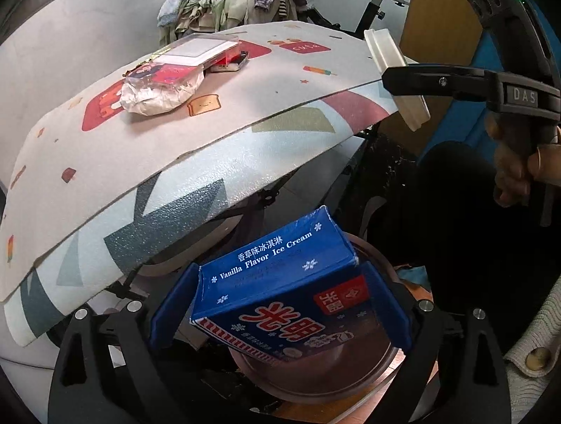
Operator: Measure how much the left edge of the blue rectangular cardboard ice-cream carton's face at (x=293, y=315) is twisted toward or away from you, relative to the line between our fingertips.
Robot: Toward me by 5 deg.
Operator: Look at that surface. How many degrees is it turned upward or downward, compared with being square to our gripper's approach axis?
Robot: Downward by 14 deg.
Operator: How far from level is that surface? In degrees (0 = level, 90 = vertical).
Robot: 62 deg.
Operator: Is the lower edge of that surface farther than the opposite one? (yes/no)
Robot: Yes.
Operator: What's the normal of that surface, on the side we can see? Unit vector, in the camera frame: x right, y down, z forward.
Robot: x=0.11, y=0.53, z=-0.84
